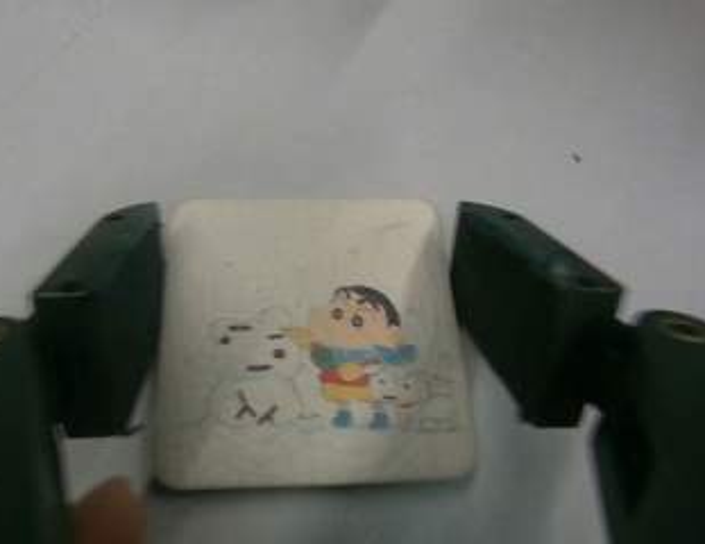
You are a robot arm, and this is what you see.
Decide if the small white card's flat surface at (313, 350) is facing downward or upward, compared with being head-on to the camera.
Up.

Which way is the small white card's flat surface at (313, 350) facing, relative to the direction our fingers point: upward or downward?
Up.

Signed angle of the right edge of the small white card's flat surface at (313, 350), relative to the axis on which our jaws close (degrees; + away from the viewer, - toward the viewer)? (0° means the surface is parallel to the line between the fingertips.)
2

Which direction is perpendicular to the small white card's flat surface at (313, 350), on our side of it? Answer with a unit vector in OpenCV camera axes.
[0.16, -0.39, -0.91]

